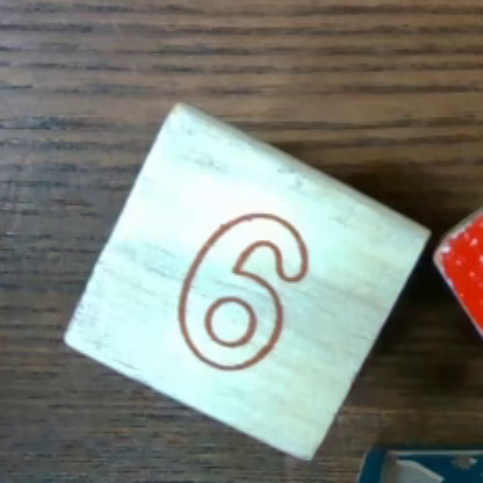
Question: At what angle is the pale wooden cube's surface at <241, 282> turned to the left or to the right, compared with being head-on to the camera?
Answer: 15° to the left

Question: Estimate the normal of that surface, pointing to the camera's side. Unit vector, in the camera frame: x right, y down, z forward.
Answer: (-0.26, 0.02, -0.97)

